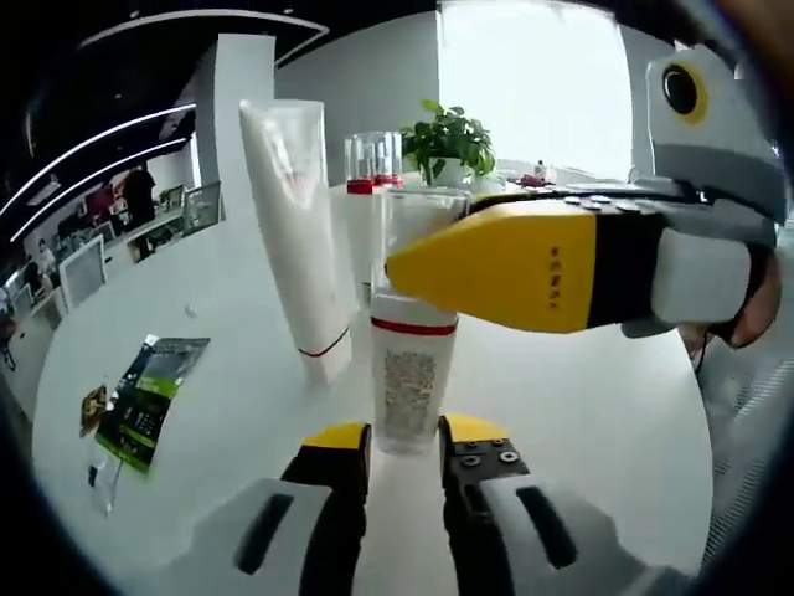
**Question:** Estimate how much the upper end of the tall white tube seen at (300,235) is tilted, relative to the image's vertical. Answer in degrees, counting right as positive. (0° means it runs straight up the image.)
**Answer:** -11

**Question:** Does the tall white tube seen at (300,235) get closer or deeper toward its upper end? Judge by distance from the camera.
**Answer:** closer

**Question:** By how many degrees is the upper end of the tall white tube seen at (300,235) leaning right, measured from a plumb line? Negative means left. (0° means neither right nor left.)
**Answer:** 0

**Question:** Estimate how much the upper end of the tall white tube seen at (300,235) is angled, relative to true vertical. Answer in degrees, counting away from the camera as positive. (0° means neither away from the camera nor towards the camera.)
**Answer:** 3

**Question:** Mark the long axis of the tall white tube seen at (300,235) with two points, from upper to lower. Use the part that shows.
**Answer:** (283,92) and (337,377)

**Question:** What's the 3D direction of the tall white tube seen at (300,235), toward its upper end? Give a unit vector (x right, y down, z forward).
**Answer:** (-0.07, -0.86, -0.50)

